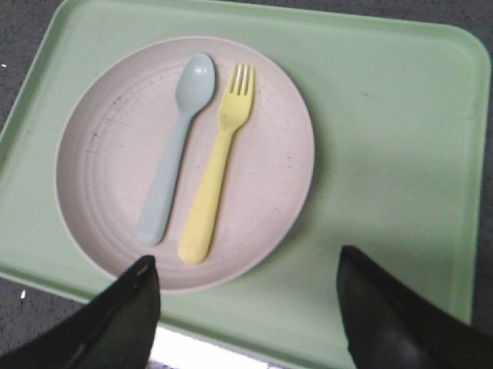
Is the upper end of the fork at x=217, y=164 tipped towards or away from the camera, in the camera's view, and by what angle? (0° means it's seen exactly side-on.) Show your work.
Ends: upper x=248, y=64; lower x=186, y=263
Axis, lower to upper (right, down, forward): (0.26, -0.93, 0.27)
Result: away by 19°
